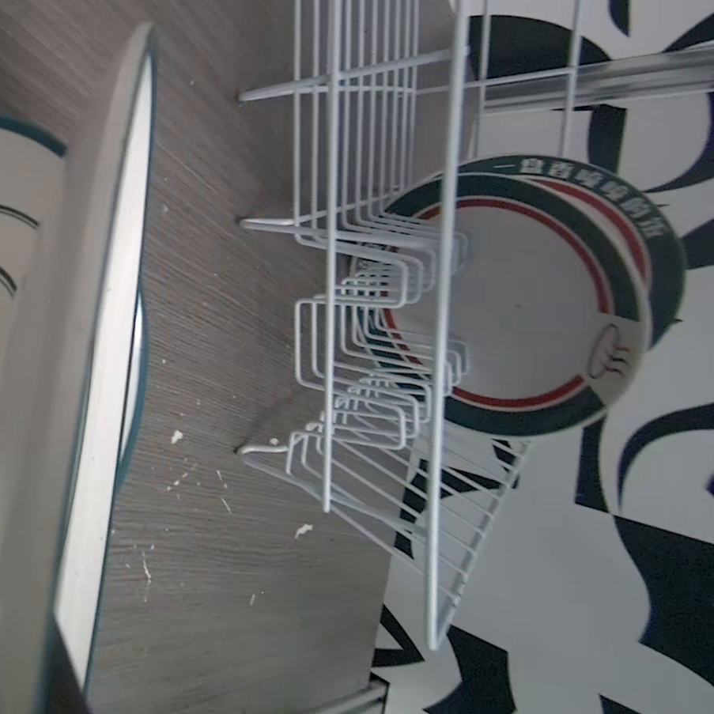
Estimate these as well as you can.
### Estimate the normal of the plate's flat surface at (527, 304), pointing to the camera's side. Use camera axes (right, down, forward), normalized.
(-0.60, 0.14, -0.79)

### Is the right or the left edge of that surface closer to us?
Right.

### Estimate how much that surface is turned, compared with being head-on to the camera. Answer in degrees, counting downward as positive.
6

